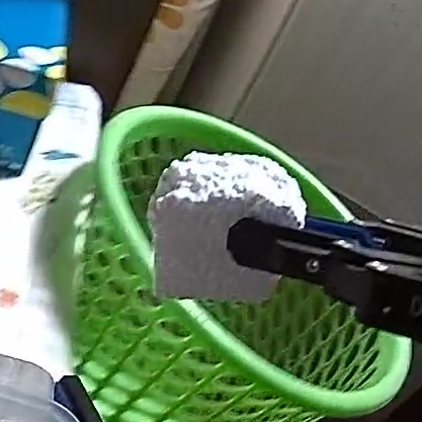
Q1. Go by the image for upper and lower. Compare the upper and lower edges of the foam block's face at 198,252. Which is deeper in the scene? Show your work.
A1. Normal (right, down, forward): x=0.09, y=0.69, z=-0.72
Result: lower

